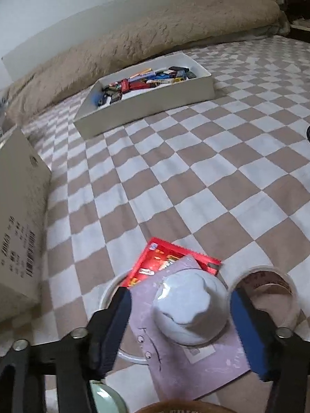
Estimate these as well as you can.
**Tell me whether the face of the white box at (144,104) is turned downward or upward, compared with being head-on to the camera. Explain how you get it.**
Normal (right, down, forward): x=0.08, y=0.74, z=-0.66
Result: down

